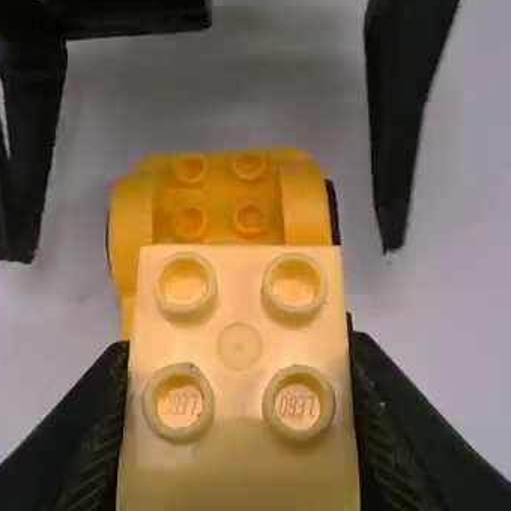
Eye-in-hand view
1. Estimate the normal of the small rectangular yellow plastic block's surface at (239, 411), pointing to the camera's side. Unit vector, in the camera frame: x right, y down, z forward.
(0.01, -0.29, -0.96)
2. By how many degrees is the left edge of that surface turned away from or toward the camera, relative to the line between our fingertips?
Away by 1°.
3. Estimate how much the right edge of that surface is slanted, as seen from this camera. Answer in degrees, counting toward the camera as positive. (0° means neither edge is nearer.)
1
